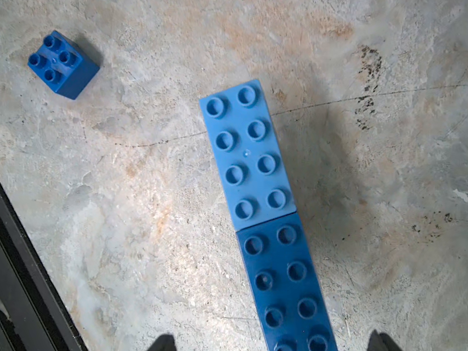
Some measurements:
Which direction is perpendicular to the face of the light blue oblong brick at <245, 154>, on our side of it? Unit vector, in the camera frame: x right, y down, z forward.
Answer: (-0.15, -0.04, -0.99)
